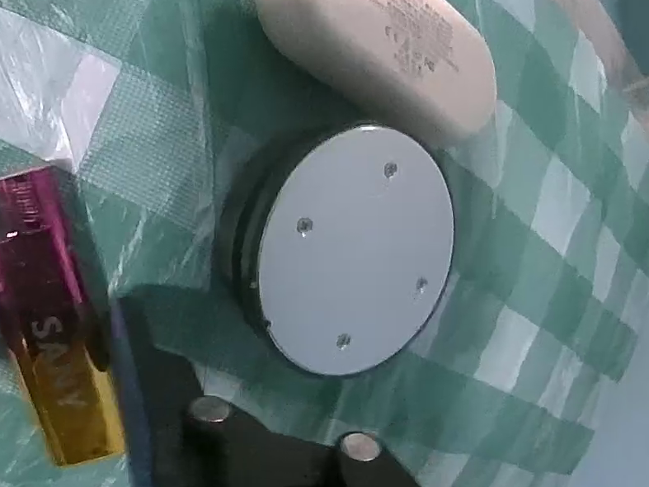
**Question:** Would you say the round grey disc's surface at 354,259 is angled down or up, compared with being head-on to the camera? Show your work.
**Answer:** Normal (right, down, forward): [0.51, 0.21, -0.83]
Result: Down

